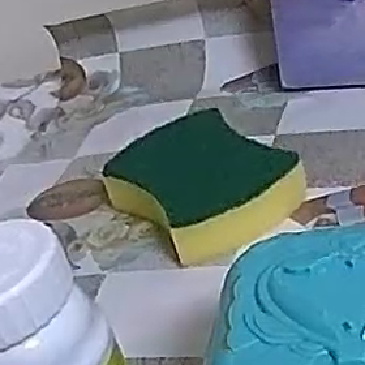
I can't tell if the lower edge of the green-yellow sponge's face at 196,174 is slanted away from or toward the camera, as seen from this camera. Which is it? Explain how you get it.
Normal (right, down, forward): [-0.27, -0.79, -0.55]
Result: Toward.

